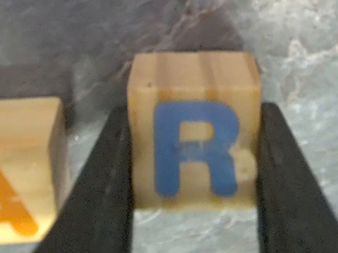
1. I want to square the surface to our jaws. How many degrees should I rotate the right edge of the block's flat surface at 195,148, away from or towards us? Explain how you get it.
Normal (right, down, forward): x=0.00, y=0.54, z=-0.84
Line between the fingertips: x=1.00, y=0.00, z=-0.04
Result: Turn it towards us by 2 degrees
